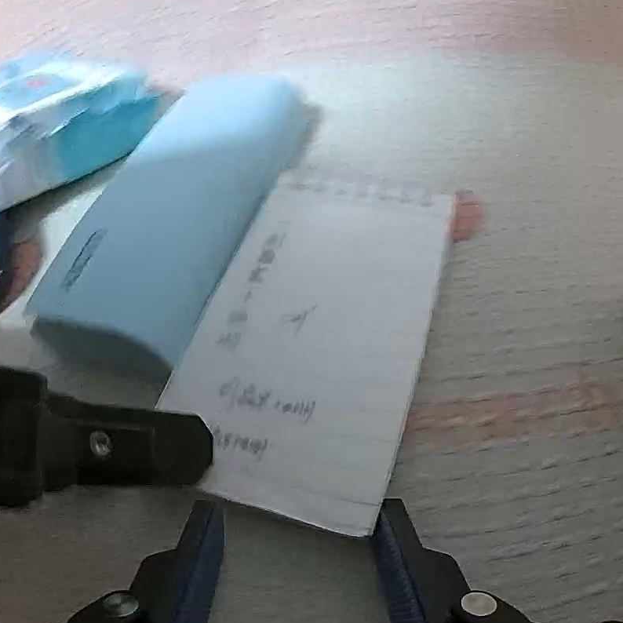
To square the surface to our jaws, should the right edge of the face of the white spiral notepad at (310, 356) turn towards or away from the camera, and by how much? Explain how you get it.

Normal (right, down, forward): x=-0.08, y=-0.62, z=-0.78
Line between the fingertips: x=1.00, y=0.01, z=0.04
Result: Turn it away from the camera by 6 deg.

